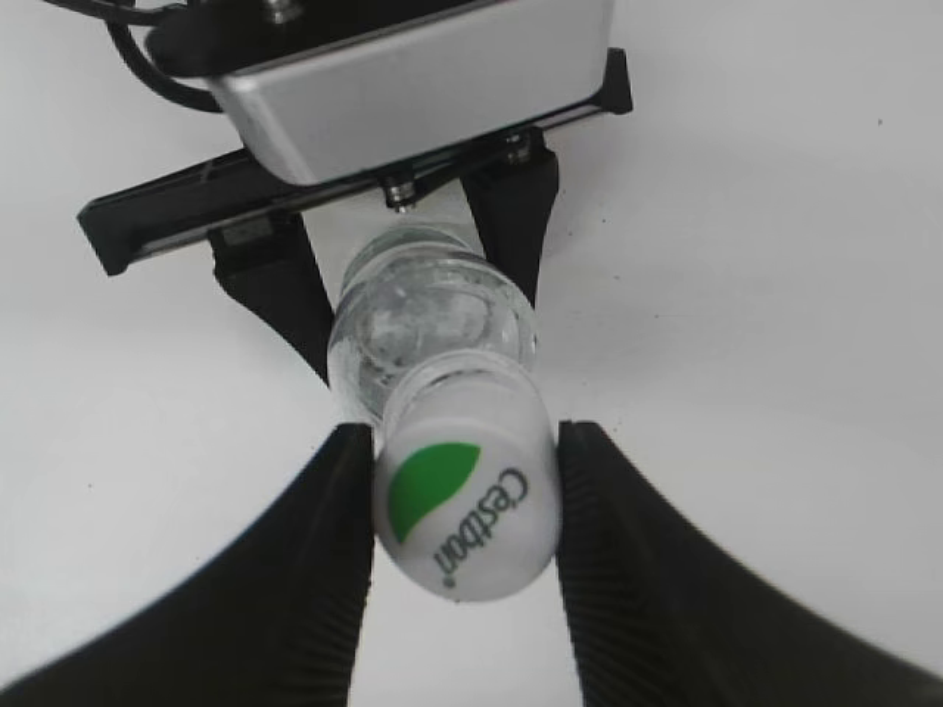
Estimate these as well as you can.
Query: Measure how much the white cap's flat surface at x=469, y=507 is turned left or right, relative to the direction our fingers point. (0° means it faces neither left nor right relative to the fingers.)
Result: 10 degrees left
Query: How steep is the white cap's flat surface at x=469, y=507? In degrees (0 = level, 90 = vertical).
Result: 16 degrees
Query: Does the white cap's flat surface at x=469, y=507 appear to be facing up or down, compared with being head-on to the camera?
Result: Down
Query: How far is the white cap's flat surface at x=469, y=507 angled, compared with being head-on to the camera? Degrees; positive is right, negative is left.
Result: -9
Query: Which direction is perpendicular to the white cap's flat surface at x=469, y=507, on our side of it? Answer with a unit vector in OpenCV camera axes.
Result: (-0.14, 0.17, -0.98)
